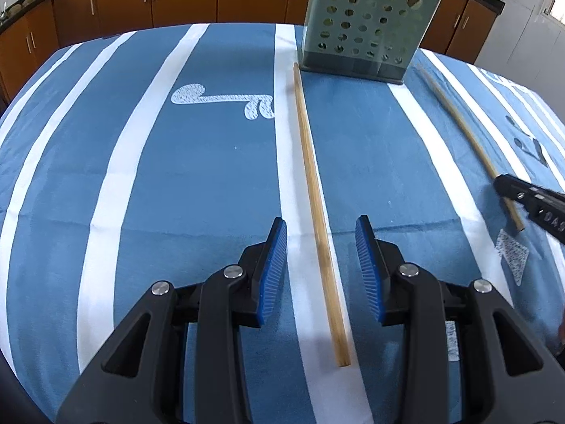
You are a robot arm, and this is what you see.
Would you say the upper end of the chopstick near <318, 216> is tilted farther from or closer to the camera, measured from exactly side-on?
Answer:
farther
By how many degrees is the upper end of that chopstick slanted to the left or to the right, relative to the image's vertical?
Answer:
9 degrees left
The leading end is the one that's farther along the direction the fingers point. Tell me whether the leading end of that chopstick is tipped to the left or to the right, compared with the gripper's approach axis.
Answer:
left
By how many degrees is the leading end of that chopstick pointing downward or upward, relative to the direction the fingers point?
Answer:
36 degrees up
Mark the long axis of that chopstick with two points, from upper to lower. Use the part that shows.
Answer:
<295, 63> and <344, 366>
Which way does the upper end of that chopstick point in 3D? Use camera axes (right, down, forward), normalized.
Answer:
(-0.06, -0.88, 0.47)
